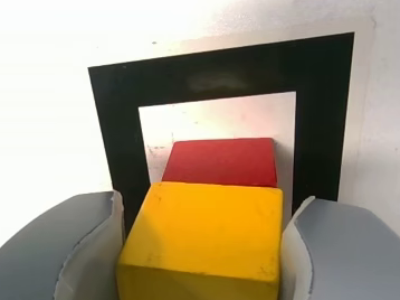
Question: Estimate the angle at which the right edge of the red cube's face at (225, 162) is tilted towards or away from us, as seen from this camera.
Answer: 2 deg towards us.

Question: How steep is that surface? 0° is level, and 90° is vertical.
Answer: 89 deg.

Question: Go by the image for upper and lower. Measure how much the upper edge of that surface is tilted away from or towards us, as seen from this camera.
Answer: 66 deg away from us.

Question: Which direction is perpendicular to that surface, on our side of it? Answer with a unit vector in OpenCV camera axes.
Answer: (-0.04, -0.92, -0.38)

